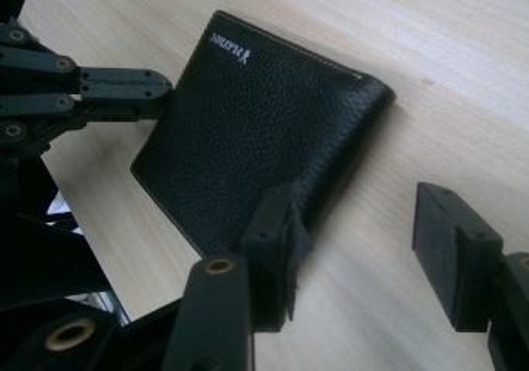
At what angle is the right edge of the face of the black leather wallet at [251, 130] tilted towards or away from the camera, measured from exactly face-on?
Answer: Towards by 41°
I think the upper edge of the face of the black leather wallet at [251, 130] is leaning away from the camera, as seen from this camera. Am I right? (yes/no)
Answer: Yes
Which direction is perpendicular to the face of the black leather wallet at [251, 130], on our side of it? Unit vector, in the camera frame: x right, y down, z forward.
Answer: (-0.61, -0.12, -0.78)
